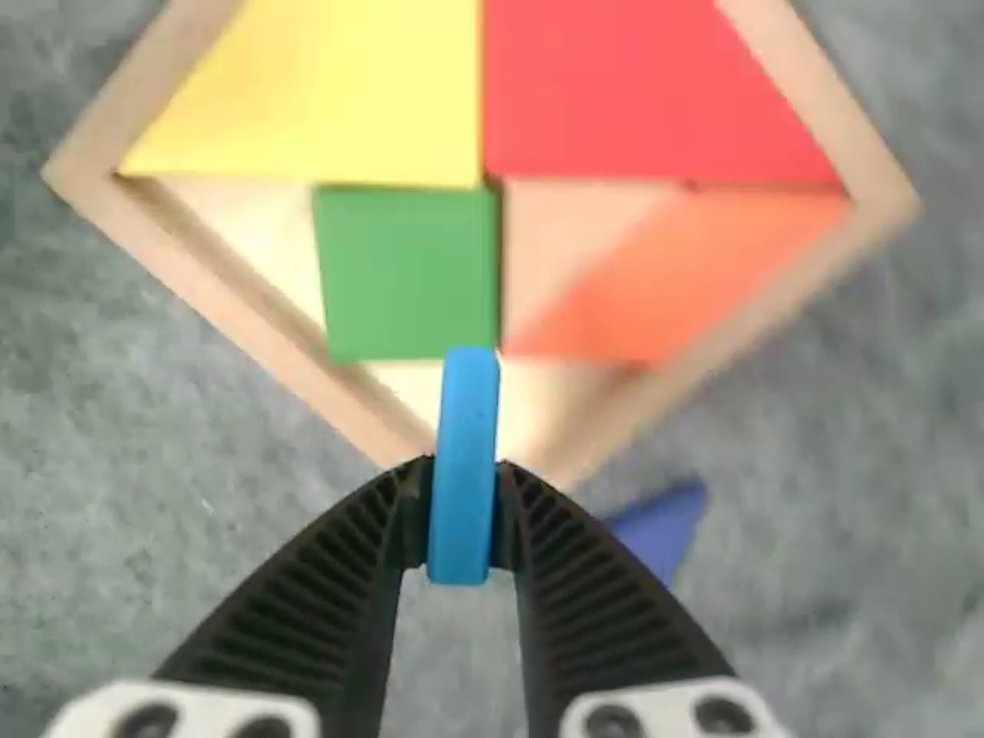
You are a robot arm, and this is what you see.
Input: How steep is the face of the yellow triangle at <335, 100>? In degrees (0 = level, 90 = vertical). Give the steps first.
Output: Normal (right, down, forward): (-0.01, 0.40, -0.92)
Up: (0.01, 0.41, -0.91)
Result: 1 degree
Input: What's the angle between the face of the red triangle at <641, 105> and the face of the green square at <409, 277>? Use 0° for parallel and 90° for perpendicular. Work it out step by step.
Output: Normal (right, down, forward): (0.01, 0.40, -0.92)
Other normal: (-0.02, 0.37, -0.93)
Result: 2 degrees
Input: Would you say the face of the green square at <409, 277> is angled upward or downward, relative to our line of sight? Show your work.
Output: Normal (right, down, forward): (-0.02, 0.37, -0.93)
Result: Down
